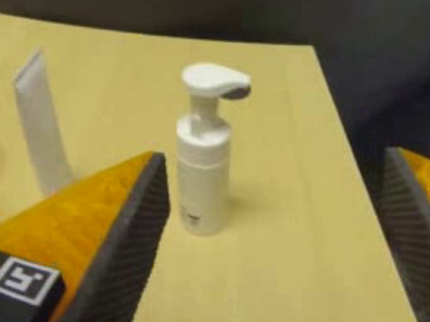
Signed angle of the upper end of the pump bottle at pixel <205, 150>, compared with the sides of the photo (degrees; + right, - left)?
2
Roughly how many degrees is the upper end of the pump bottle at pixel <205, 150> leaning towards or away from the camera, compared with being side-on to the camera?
Towards by 40°.
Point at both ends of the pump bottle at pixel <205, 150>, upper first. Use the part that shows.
<209, 65> and <203, 234>
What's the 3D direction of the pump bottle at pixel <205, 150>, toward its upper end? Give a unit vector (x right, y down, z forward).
[0.04, -0.77, -0.63]
